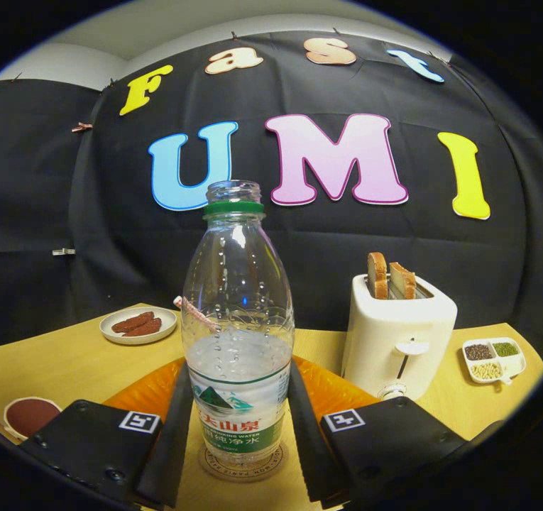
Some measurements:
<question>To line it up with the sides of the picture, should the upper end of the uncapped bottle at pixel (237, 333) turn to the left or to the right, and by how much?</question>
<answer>Turn it 1° right.</answer>
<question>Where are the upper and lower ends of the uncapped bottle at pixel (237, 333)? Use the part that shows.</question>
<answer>(236, 180) and (240, 479)</answer>
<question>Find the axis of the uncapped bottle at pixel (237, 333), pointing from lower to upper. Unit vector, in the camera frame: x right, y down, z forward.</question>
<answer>[-0.02, -0.99, 0.10]</answer>
